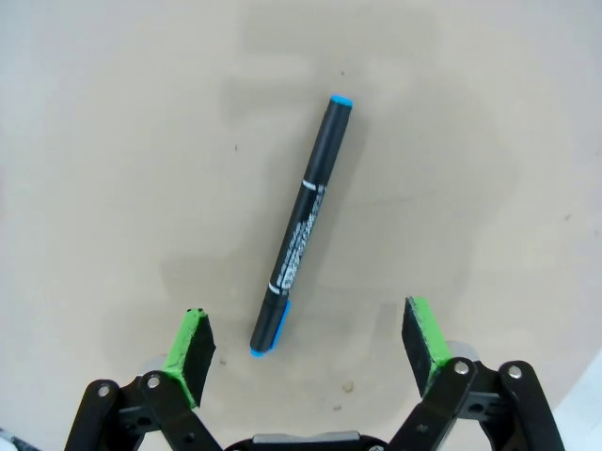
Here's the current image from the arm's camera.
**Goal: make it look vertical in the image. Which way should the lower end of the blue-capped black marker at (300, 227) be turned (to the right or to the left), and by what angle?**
turn it 18° right

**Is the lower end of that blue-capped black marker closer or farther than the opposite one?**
farther

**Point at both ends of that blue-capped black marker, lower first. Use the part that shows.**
(258, 357) and (342, 96)

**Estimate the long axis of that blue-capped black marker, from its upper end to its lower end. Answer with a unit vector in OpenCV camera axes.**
(-0.29, 0.88, 0.38)

